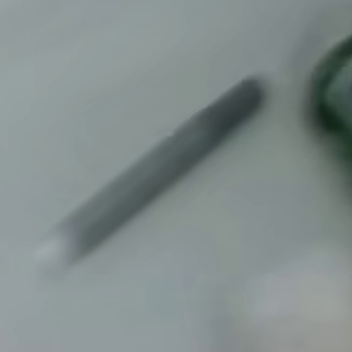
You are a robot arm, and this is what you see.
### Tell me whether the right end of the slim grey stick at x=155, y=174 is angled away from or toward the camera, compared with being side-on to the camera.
away

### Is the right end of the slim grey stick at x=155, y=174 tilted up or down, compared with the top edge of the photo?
up

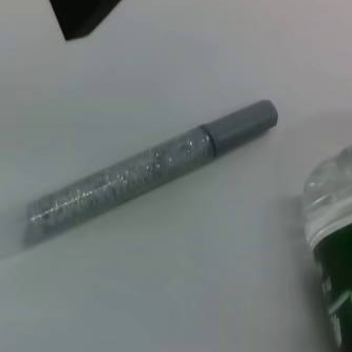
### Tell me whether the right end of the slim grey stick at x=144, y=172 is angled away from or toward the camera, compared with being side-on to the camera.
away

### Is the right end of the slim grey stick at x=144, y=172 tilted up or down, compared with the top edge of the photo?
up

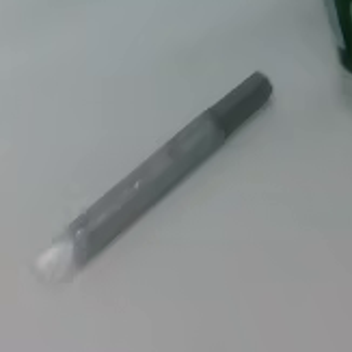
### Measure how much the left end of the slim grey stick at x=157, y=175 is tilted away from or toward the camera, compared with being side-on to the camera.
23 degrees toward

